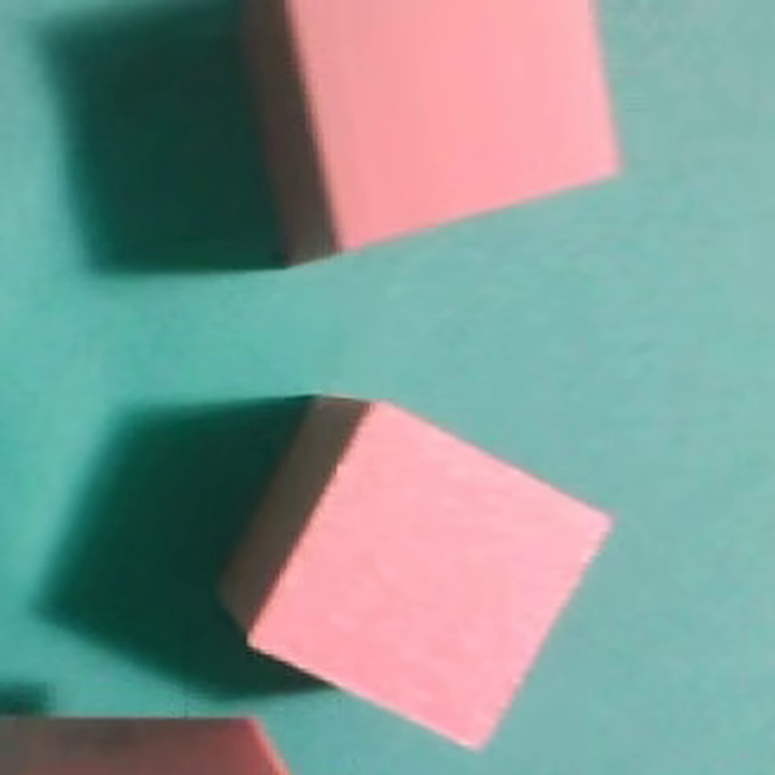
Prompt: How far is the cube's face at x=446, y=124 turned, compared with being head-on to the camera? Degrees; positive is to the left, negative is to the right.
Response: -17

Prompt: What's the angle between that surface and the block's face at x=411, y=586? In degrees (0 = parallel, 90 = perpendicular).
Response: 1°

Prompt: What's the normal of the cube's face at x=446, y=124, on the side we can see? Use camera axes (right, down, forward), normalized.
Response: [0.25, 0.05, -0.97]

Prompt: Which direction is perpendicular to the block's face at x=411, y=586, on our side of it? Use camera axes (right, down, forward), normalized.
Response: [0.26, 0.07, -0.96]

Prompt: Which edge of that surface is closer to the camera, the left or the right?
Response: left

